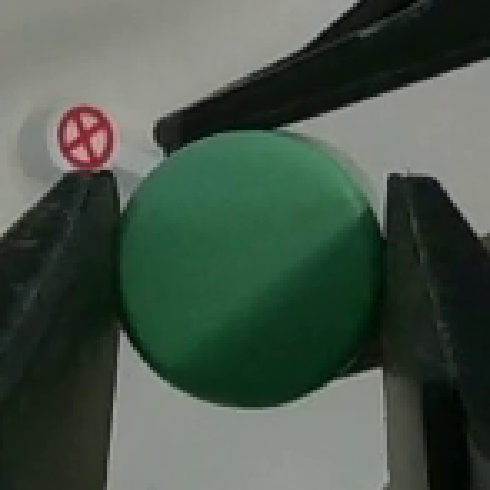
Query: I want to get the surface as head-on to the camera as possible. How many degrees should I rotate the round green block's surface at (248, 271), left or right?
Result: turn it 1 degree left
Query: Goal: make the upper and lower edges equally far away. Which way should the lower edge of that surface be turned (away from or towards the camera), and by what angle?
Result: turn it 1 degree away from the camera
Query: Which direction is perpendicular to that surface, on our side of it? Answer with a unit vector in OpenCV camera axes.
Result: [0.01, -0.04, -1.00]
